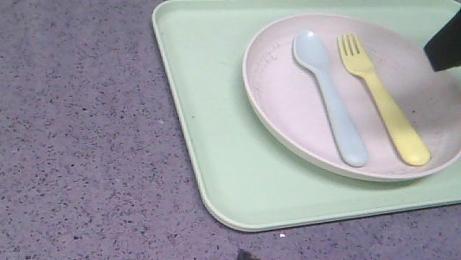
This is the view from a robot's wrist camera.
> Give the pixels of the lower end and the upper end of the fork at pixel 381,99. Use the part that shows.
422,165 and 342,34
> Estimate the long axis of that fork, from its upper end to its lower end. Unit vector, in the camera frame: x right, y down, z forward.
[0.20, 0.71, -0.68]
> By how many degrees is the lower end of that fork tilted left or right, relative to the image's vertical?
31° right
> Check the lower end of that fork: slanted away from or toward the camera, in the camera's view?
toward
